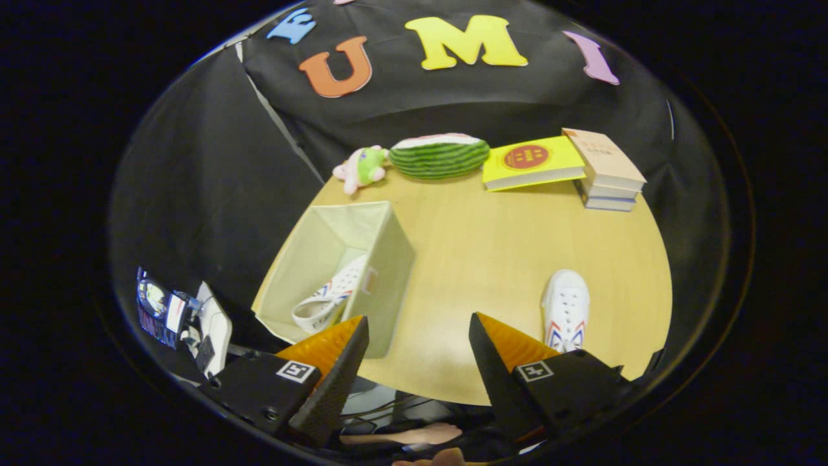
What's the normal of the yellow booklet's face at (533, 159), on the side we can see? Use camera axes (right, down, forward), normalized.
x=-0.56, y=-0.54, z=-0.63
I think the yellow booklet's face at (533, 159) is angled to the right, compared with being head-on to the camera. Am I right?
No
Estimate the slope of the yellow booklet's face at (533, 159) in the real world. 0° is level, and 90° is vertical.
17 degrees
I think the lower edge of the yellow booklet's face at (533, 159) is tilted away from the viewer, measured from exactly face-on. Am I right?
No
